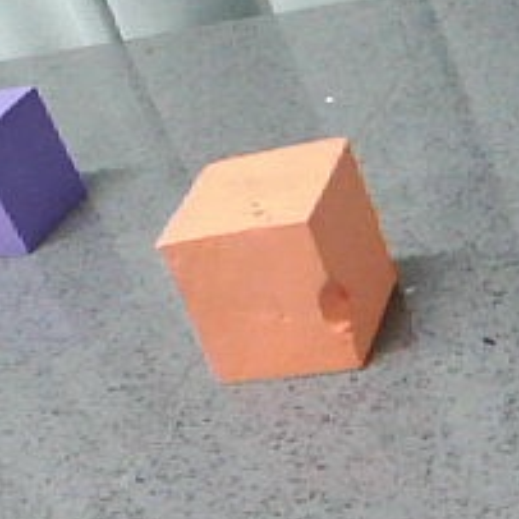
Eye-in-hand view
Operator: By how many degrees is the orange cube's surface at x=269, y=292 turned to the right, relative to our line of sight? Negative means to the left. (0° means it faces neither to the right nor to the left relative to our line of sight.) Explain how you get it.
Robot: Normal (right, down, forward): x=-0.31, y=0.53, z=-0.79
Result: -21
